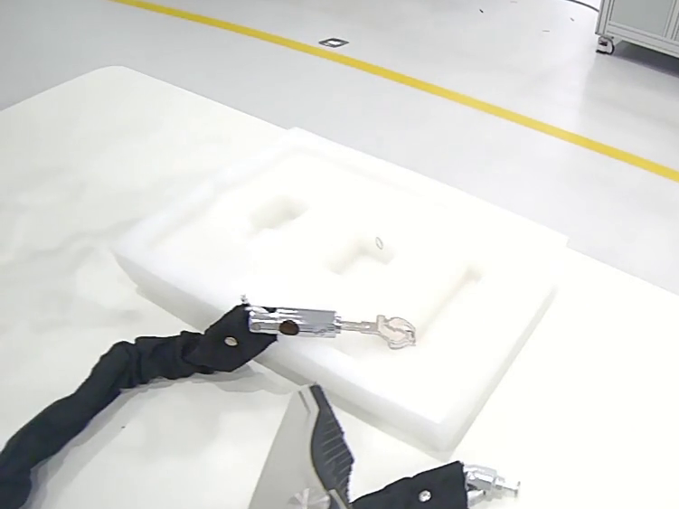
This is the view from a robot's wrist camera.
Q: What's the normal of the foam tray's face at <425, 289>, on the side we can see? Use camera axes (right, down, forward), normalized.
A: [-0.21, -0.76, -0.62]
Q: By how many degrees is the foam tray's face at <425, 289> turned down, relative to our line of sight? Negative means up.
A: -46
